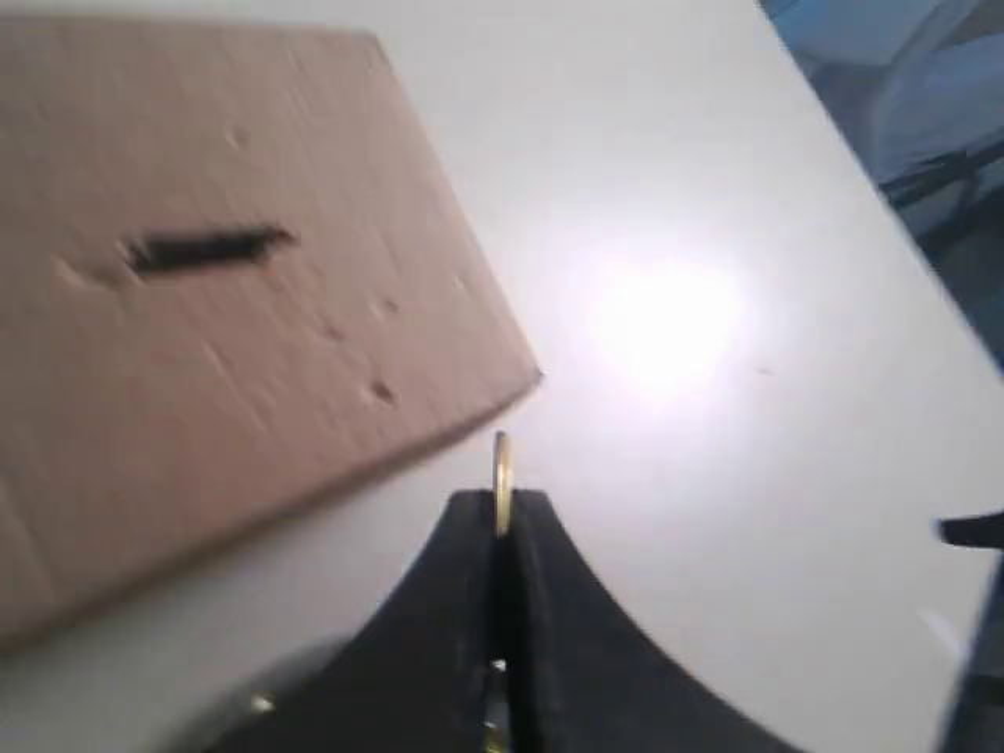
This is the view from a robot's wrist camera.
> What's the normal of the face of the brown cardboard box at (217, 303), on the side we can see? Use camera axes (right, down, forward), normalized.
(0.57, -0.32, -0.75)
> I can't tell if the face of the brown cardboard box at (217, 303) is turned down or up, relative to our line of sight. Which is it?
up
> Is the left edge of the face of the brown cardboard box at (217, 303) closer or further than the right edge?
closer
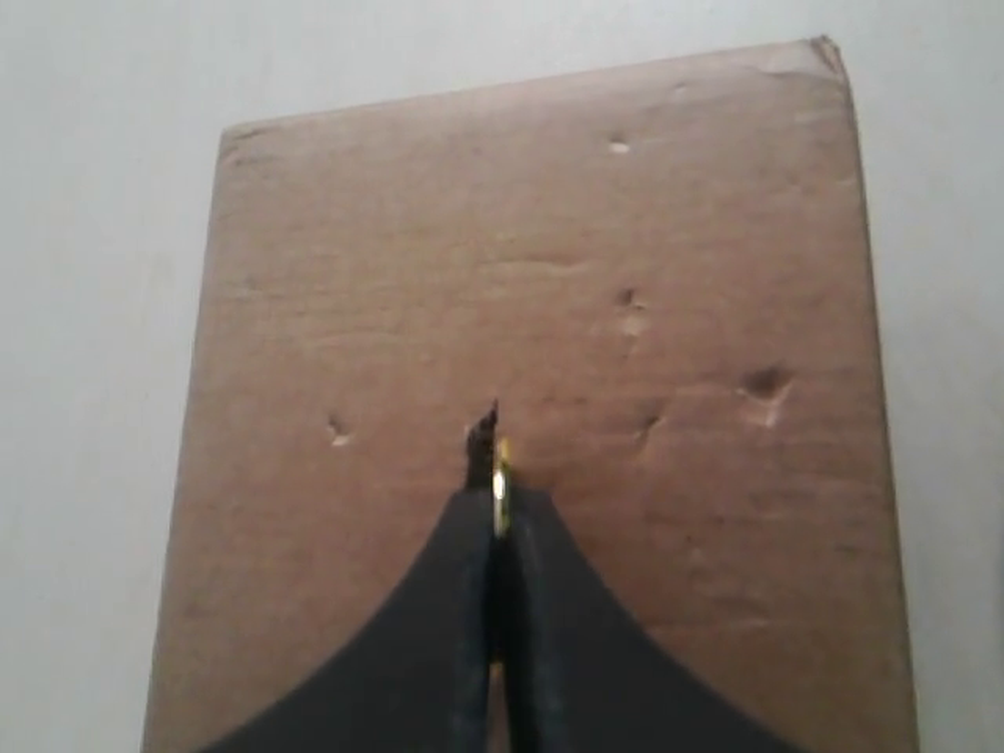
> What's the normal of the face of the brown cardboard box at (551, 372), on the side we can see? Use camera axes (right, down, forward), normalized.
(-0.32, -0.19, -0.93)
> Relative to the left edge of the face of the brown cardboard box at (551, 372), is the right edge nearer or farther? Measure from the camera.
nearer
